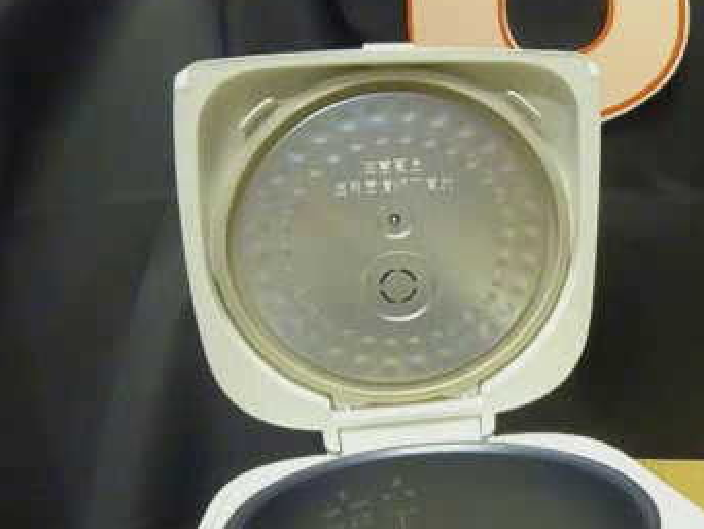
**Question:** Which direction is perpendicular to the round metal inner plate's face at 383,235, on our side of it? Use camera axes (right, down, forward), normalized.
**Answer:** (0.06, 0.26, -0.96)

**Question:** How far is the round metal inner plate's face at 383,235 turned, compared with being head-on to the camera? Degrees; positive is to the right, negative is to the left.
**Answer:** 6

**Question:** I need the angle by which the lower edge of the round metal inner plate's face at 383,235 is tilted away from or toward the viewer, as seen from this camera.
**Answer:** 12 degrees away from the viewer

